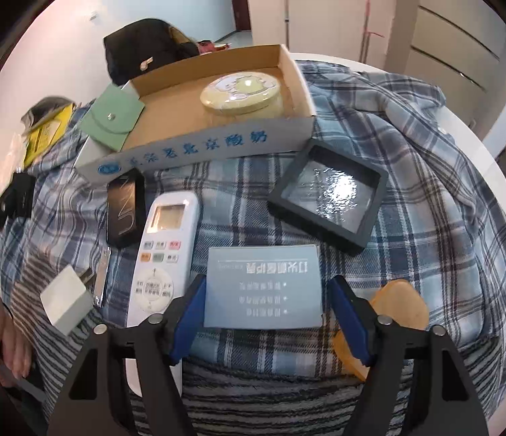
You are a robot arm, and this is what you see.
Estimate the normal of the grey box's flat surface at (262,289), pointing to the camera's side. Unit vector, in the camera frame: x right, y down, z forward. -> [-0.15, -0.47, -0.87]
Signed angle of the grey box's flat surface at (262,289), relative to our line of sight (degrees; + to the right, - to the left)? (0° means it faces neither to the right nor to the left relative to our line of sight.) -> -6
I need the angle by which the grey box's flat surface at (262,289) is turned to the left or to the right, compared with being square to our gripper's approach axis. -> Left by 7 deg.
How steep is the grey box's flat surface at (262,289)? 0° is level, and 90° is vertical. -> 3 deg.
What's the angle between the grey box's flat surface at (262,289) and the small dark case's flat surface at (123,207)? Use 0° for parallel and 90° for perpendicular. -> 2 deg.
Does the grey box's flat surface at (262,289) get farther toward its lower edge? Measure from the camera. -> No.
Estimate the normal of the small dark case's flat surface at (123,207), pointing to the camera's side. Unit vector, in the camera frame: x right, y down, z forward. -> [-0.12, -0.44, -0.89]
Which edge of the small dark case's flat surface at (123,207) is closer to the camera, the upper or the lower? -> Lower.
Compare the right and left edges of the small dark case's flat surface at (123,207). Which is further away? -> Left.
